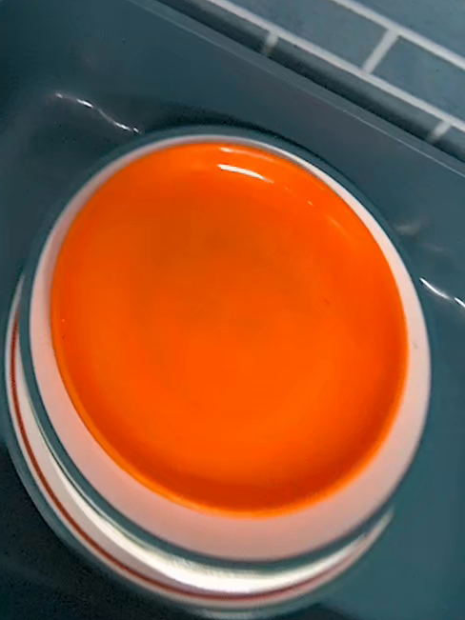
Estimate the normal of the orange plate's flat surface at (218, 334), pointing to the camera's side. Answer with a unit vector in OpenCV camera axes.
x=0.28, y=-0.32, z=-0.91
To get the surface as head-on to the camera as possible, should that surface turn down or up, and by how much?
turn it down by 17 degrees
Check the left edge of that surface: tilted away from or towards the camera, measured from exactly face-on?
towards
